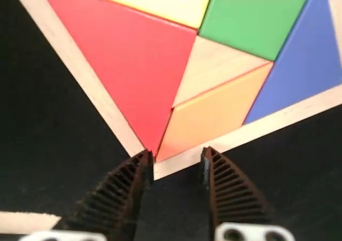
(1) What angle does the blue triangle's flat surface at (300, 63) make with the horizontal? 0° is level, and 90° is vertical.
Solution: 1 degree
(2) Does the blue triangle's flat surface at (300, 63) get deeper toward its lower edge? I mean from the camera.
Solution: yes
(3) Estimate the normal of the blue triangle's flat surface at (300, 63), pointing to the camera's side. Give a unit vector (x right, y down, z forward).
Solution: (0.01, 0.45, -0.89)
